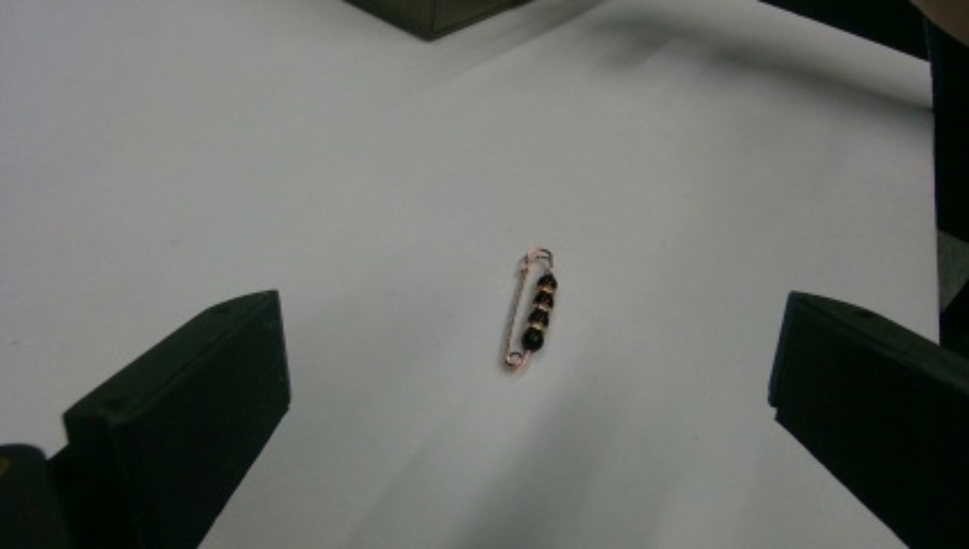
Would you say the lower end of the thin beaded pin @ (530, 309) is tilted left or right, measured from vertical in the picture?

Left

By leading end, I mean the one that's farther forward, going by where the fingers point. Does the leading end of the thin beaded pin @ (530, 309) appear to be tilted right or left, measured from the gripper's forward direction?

Right

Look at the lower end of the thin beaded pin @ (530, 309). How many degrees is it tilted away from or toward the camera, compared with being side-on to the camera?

40° toward

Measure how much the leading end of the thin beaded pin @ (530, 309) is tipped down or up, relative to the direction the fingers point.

30° up

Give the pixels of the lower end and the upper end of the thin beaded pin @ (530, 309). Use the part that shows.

(516, 370) and (544, 248)

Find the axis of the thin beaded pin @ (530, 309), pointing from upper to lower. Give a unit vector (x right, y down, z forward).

[-0.23, 0.71, -0.66]

